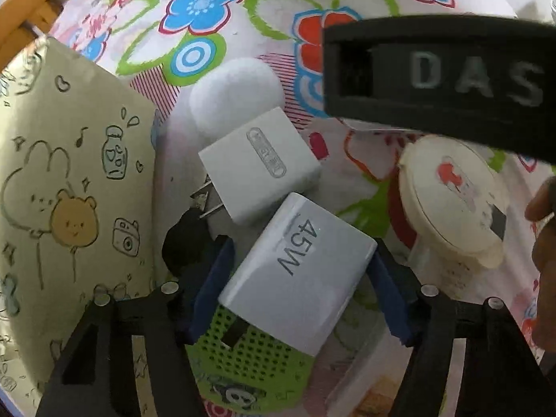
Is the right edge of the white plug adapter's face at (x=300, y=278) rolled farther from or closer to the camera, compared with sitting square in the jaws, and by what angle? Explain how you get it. Normal (right, down, forward): (0.07, -0.32, -0.94)
Line between the fingertips: (1.00, 0.01, -0.06)
Result: Farther by 7 degrees.
